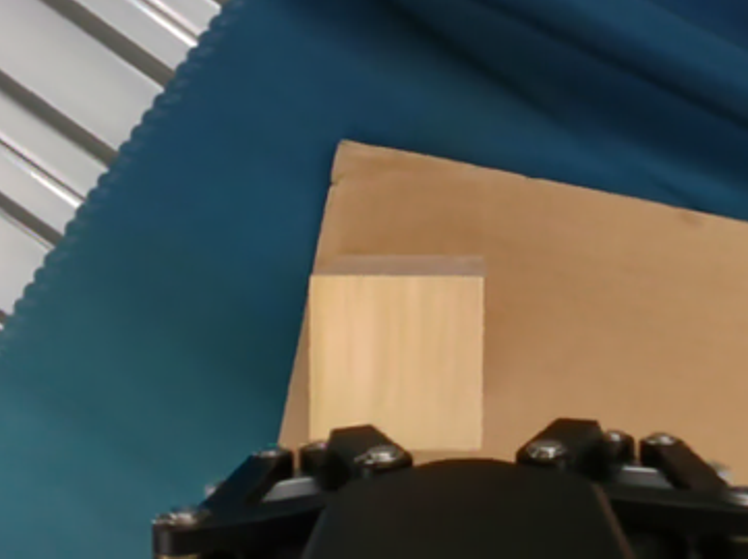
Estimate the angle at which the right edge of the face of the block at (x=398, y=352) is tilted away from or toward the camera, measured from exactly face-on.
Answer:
toward by 2 deg
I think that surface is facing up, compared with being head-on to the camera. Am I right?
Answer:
no
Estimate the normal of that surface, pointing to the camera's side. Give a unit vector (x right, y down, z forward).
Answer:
[-0.07, 0.16, -0.99]
